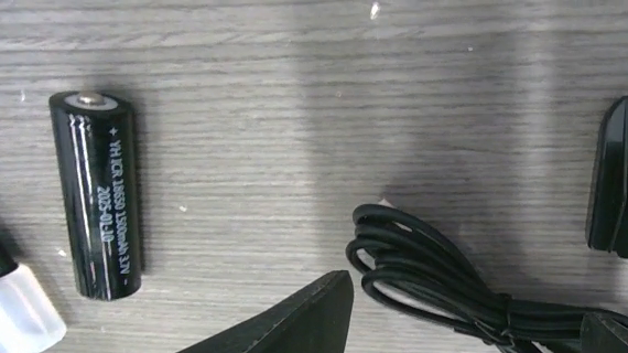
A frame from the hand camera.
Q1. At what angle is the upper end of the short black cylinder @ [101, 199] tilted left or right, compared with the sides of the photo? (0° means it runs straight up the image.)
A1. 6 degrees left

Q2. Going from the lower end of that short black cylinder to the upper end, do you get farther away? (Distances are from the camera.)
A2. no

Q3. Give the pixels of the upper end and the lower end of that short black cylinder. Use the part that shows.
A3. [89, 92] and [111, 299]

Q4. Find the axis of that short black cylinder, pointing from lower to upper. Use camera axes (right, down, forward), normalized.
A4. (0.15, -0.90, -0.41)

